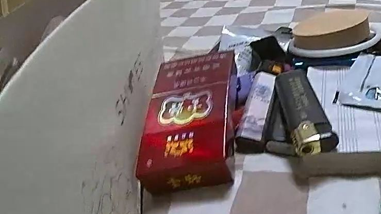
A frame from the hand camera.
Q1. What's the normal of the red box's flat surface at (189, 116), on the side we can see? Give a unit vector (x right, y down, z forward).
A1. x=-0.29, y=-0.66, z=-0.70

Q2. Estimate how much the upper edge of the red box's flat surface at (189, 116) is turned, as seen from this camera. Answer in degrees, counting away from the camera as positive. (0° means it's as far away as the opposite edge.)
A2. 42

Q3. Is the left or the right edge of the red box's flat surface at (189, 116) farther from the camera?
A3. left

